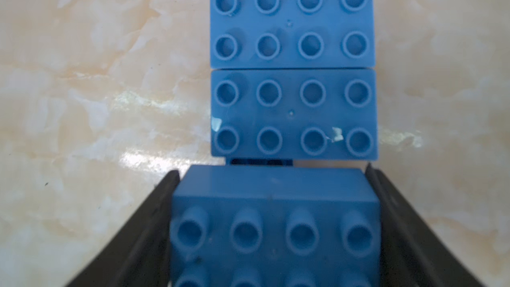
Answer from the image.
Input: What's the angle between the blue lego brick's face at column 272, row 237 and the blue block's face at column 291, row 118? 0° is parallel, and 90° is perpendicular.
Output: 1°
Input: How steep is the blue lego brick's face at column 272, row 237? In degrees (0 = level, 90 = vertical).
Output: 4°
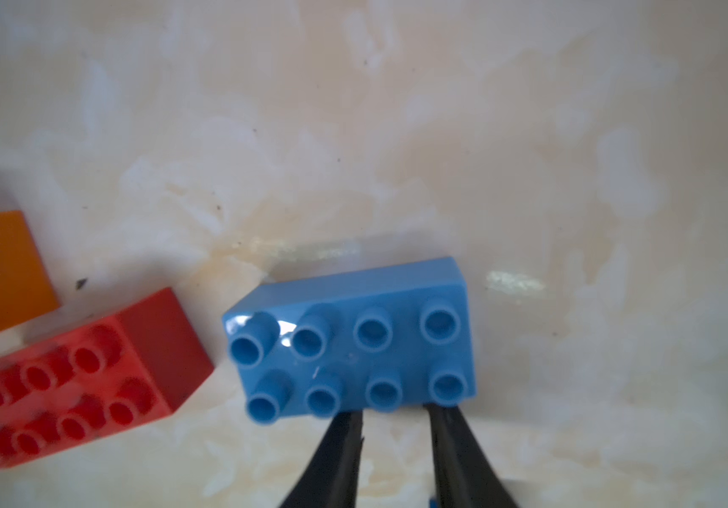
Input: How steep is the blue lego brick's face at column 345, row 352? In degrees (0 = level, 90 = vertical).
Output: 3°
